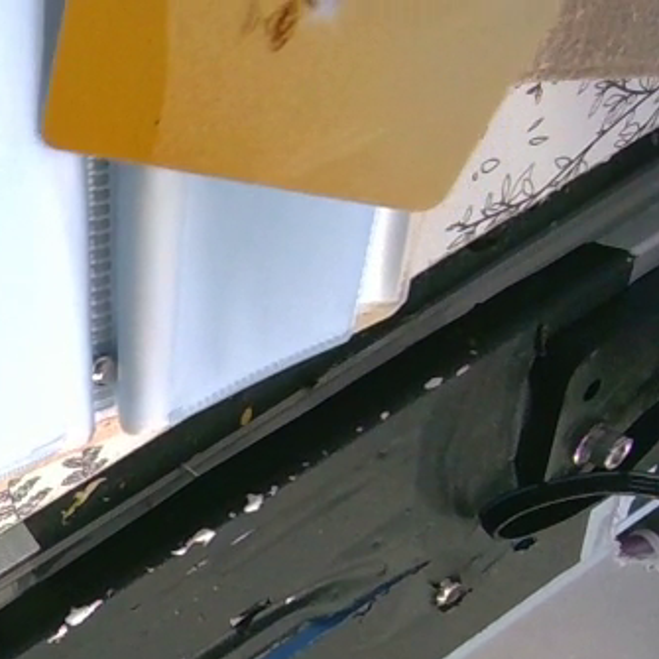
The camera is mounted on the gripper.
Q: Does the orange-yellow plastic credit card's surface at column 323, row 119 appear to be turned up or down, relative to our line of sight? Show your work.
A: Normal (right, down, forward): [0.34, 0.53, -0.78]
Result: Down
